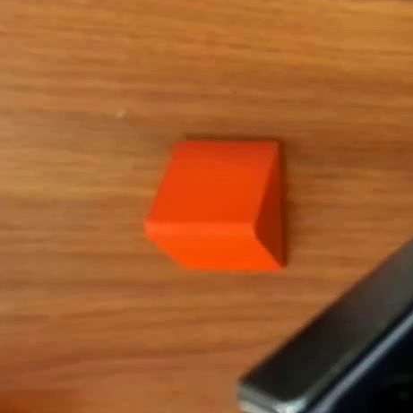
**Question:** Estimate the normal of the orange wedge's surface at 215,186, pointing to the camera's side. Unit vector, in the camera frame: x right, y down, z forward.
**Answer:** (-0.36, -0.43, -0.83)

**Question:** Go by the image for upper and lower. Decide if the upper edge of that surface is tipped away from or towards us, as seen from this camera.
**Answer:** away from us

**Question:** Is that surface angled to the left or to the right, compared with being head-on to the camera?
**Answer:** to the left

